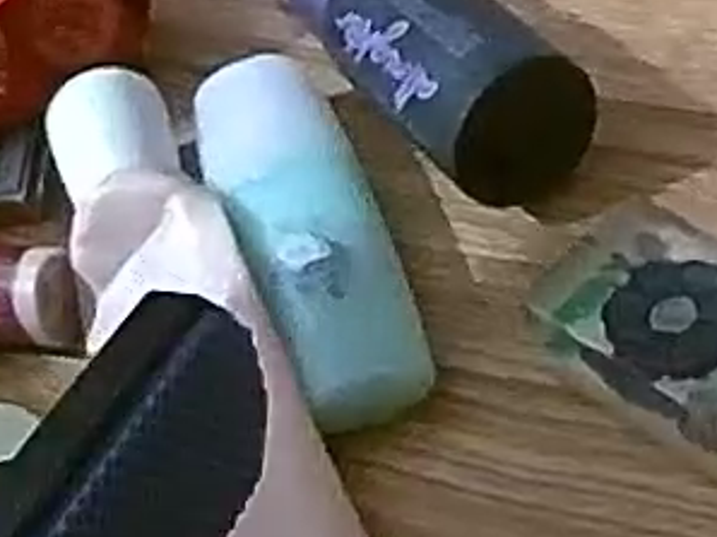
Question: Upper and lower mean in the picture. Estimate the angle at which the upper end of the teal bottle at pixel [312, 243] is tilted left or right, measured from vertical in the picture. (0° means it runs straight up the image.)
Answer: 23° left

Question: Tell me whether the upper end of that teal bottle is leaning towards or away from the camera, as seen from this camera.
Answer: away from the camera

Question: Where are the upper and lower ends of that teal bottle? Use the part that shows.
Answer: [239, 59] and [393, 425]

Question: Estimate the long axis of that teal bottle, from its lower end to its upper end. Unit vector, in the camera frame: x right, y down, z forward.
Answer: (-0.31, -0.70, 0.65)

